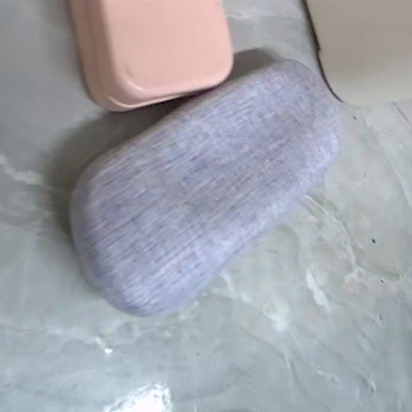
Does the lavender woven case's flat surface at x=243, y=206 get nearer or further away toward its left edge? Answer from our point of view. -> nearer
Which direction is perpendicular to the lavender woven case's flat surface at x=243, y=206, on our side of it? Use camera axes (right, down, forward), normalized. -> x=0.54, y=-0.24, z=-0.80
